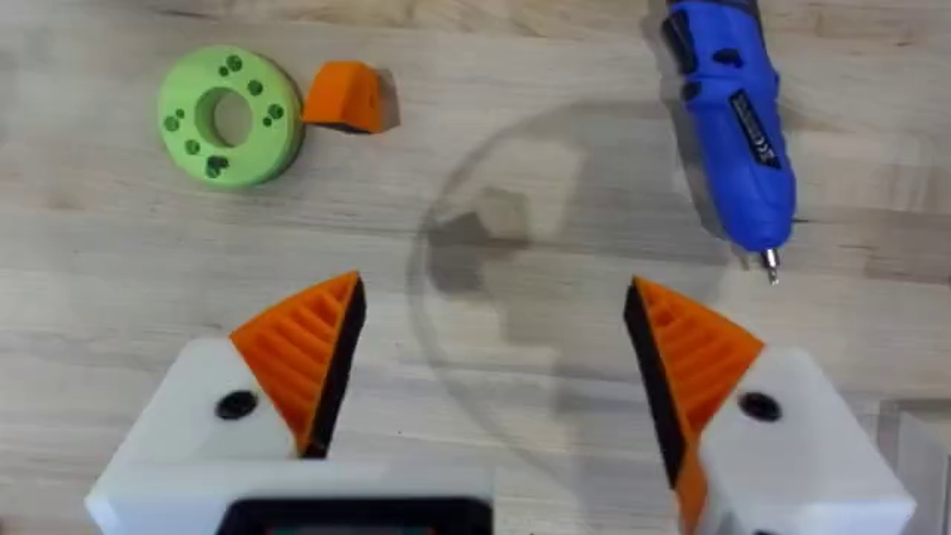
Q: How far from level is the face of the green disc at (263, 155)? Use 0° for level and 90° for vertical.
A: 1°.
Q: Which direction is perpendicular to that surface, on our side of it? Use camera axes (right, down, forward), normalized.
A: (-0.06, 0.19, -0.98)
